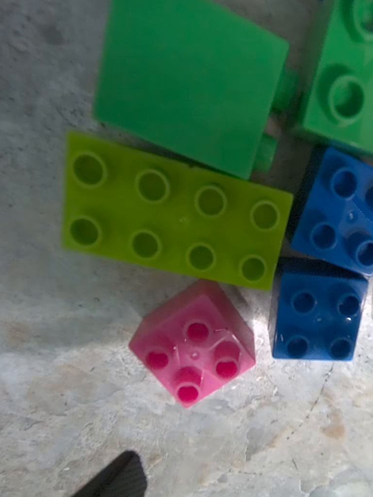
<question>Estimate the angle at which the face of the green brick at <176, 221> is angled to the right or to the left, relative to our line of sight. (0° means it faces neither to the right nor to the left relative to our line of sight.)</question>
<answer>to the left by 10°</answer>
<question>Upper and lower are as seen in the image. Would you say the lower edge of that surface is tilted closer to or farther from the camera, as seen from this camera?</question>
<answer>farther from the camera</answer>
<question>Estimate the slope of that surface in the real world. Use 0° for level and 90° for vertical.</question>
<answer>0°</answer>
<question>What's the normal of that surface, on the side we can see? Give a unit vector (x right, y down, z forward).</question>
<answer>(-0.14, 0.26, -0.95)</answer>
